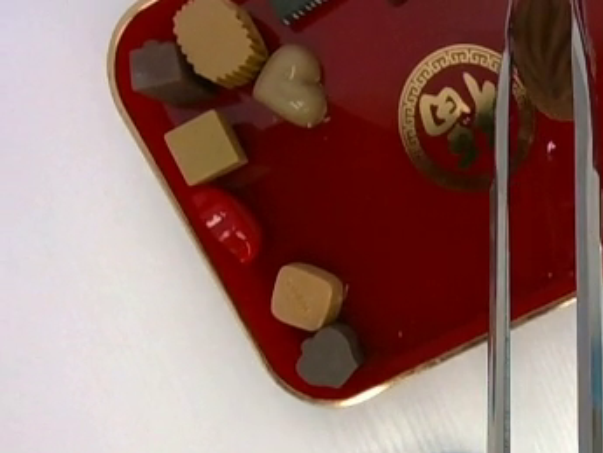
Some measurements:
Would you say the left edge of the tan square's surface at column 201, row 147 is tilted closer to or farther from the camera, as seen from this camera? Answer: Farther from the camera.
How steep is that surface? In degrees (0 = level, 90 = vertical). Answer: 3°.
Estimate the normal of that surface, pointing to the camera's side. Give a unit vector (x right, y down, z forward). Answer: [-0.34, -0.01, -0.94]
